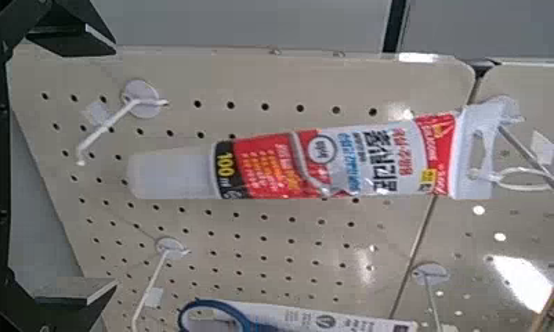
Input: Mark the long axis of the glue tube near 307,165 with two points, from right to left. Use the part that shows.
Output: 520,149 and 128,179
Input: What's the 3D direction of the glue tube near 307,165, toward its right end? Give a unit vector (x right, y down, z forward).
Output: (0.99, -0.08, -0.08)
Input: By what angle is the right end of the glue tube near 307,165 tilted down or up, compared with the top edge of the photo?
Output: 4 deg up.
